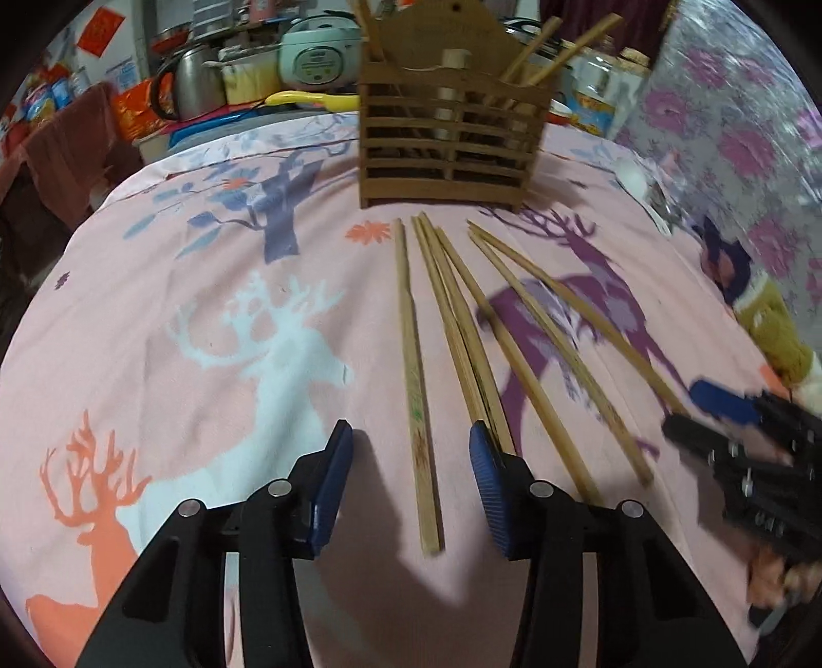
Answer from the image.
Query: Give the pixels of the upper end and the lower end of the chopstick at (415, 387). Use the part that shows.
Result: (397, 219) and (433, 554)
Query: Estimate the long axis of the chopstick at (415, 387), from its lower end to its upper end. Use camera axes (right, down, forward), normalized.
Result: x=-0.09, y=-0.79, z=0.60
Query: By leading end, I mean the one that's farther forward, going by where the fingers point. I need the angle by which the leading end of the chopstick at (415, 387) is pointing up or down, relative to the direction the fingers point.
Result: 40 degrees up
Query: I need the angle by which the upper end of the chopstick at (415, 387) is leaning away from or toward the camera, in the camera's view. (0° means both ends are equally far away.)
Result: 38 degrees away
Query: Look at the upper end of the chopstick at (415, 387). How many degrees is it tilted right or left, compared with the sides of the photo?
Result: 6 degrees left
